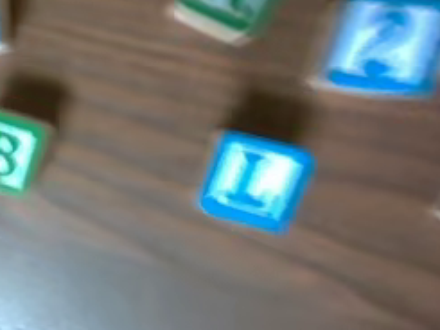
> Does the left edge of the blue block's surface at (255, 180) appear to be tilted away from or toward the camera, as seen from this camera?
toward
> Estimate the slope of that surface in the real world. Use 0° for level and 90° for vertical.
1°
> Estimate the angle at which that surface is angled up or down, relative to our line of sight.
down by 7°
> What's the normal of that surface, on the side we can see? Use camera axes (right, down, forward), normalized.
[0.10, 0.10, -0.99]
